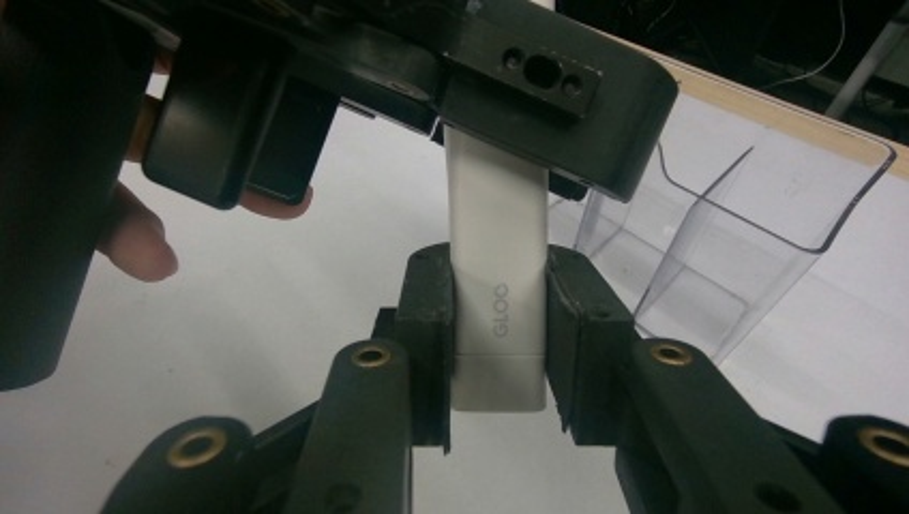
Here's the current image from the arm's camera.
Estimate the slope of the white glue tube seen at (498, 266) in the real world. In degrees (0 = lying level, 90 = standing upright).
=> 46°
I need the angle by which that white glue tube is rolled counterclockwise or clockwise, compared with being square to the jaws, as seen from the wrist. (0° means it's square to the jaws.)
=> counterclockwise by 4°
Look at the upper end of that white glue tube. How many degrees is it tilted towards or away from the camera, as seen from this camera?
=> towards the camera by 7°
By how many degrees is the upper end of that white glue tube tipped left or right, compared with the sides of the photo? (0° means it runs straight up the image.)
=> left by 3°
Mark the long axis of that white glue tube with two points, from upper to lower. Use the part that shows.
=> (490, 123) and (505, 411)
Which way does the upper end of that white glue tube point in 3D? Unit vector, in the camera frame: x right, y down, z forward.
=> [-0.06, -0.99, -0.09]
